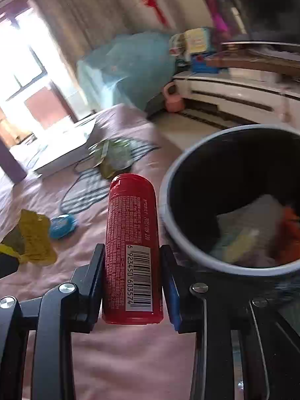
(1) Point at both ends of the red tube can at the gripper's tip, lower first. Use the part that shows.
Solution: [132, 325] and [131, 172]
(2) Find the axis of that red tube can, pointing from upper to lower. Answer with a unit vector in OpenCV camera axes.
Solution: (0.06, 0.84, -0.54)
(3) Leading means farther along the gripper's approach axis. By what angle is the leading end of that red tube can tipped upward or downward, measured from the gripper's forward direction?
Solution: 42° up.
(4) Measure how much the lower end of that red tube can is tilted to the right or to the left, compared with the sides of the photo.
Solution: 1° right.
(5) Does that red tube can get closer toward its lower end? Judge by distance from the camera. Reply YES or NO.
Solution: YES
